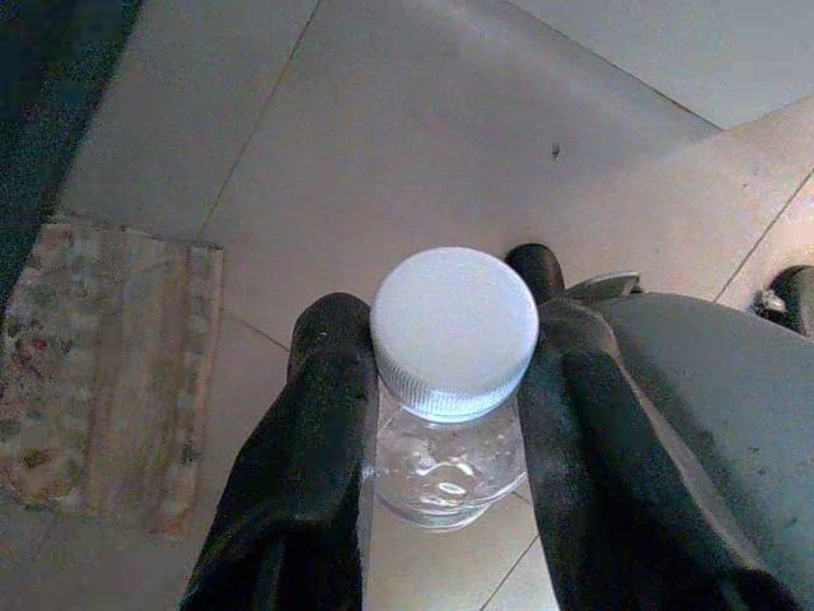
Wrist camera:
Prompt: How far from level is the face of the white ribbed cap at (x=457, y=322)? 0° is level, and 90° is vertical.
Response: 33°

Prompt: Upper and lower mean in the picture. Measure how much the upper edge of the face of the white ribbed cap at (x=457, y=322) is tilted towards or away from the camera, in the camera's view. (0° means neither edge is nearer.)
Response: 23° away from the camera

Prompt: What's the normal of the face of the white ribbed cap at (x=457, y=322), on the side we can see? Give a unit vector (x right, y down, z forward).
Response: [-0.01, -0.42, -0.91]

